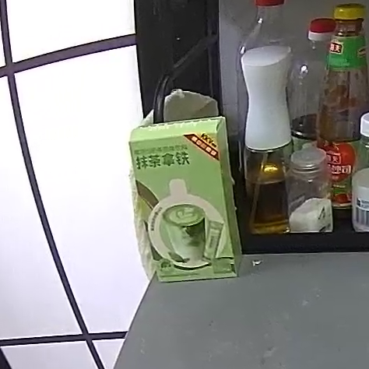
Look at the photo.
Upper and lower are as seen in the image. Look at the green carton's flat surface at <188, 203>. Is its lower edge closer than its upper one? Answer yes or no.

No

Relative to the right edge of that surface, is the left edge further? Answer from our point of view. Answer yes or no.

Yes

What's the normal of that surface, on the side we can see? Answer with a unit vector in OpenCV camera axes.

x=-0.25, y=0.47, z=-0.85

